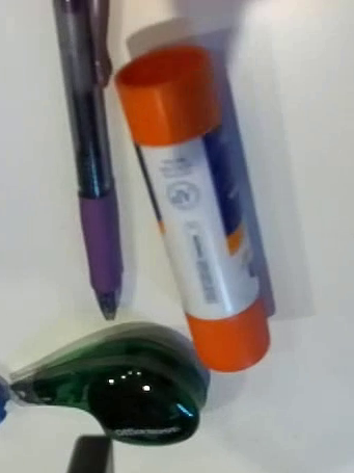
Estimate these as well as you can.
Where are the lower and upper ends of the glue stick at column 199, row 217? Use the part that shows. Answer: column 239, row 370 and column 156, row 50
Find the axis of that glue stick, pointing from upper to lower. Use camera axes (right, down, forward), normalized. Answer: (0.24, 0.82, 0.52)
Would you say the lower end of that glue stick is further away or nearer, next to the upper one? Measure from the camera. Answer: further away
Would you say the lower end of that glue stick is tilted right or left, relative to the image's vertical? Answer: right
